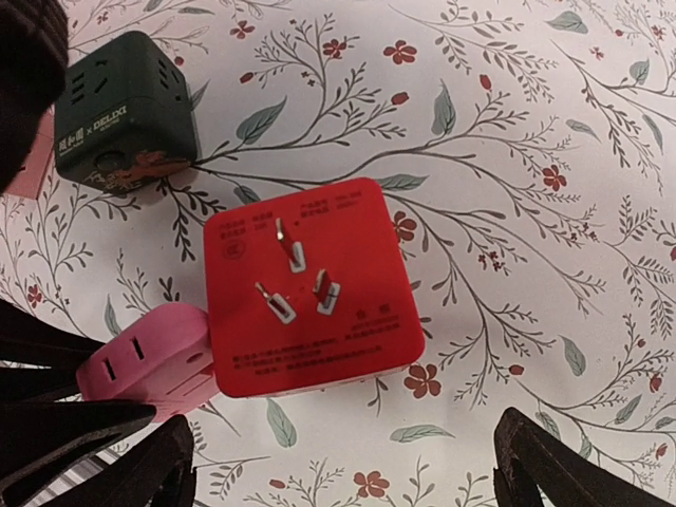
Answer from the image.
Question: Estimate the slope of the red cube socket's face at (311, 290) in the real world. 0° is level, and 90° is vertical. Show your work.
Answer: Normal (right, down, forward): (-0.11, -0.32, -0.94)
Up: (-0.07, -0.05, -1.00)
Result: 16°.

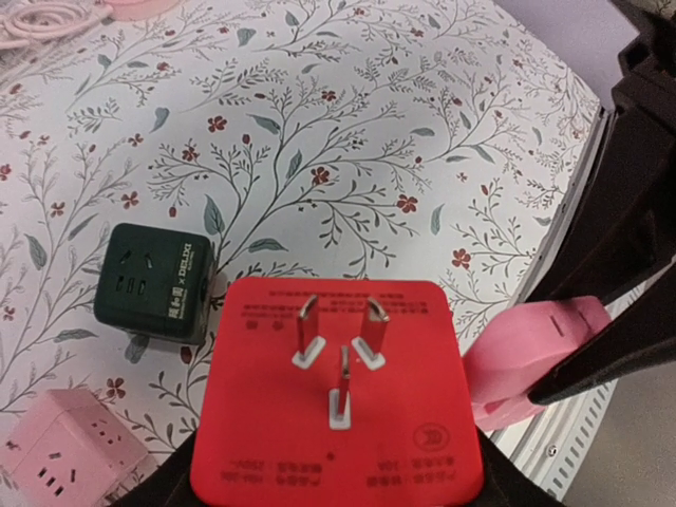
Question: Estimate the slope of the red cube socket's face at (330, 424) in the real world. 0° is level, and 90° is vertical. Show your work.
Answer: Normal (right, down, forward): (0.05, -0.68, -0.73)
Up: (0.24, -0.32, -0.92)
Result: 26°.

